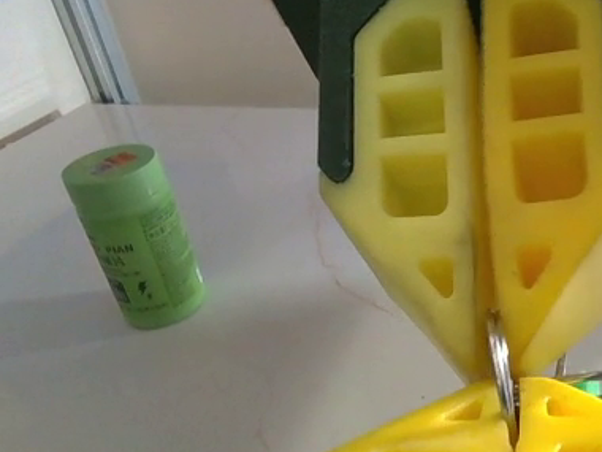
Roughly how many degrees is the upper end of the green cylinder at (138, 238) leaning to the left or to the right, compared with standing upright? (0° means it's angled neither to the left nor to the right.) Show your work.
Ends: upper (101, 150); lower (175, 322)
Axis, lower to upper (right, down, forward): x=-0.23, y=-0.84, z=-0.50
Up: x=-0.21, y=-0.83, z=-0.52
Result: Left by 1 deg

